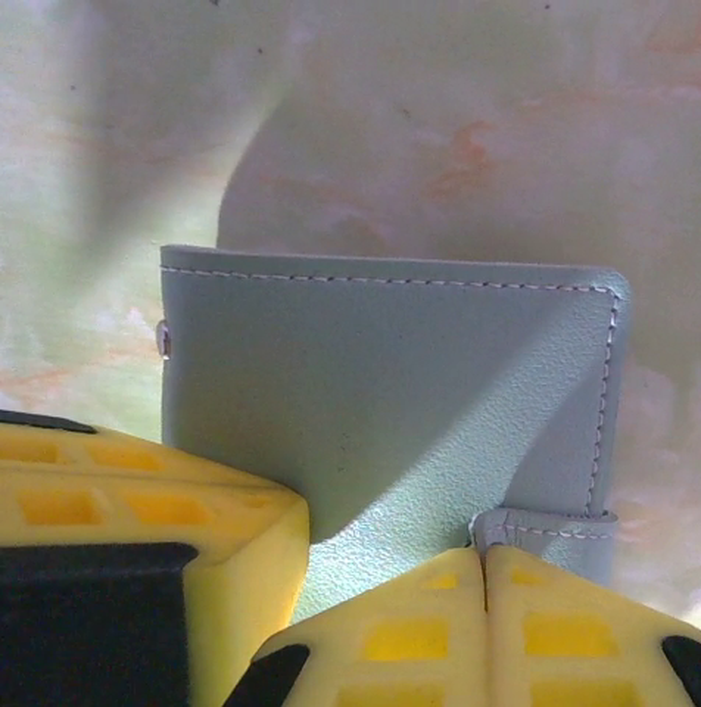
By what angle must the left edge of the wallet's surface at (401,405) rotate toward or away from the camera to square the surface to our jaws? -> Turn it 1 degree away from the camera
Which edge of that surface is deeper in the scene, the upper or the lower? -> The lower edge
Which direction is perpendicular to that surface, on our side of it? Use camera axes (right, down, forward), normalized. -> [-0.20, 0.21, -0.96]
